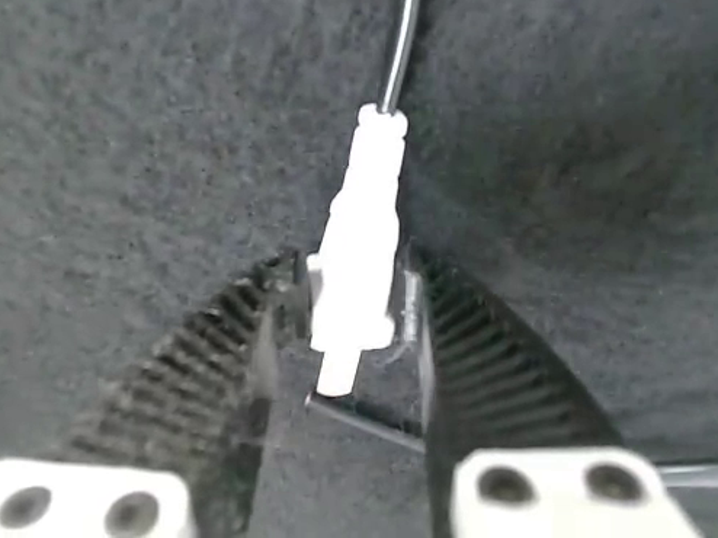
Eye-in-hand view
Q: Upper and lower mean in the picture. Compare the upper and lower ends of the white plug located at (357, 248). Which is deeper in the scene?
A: the lower end
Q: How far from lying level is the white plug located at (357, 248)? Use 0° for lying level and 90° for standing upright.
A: 21 deg
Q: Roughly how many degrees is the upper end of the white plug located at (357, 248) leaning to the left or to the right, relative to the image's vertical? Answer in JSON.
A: {"direction": "right", "degrees": 9}
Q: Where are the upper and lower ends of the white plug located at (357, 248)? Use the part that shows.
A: (380, 106) and (333, 397)
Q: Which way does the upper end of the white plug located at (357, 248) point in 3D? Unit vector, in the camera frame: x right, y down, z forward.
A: (0.15, -0.94, -0.30)
